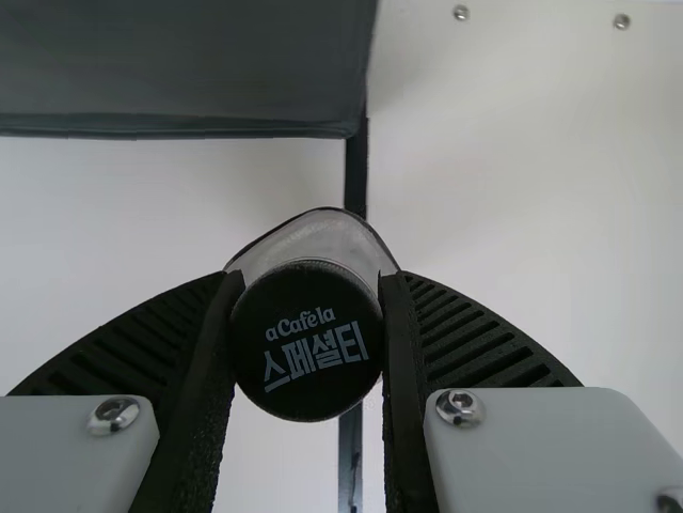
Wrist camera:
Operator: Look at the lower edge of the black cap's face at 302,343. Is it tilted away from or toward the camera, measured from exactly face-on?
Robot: Away.
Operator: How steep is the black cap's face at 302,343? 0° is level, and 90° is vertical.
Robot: 16 degrees.
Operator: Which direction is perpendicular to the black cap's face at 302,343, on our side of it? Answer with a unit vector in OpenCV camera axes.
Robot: x=-0.05, y=0.17, z=-0.98
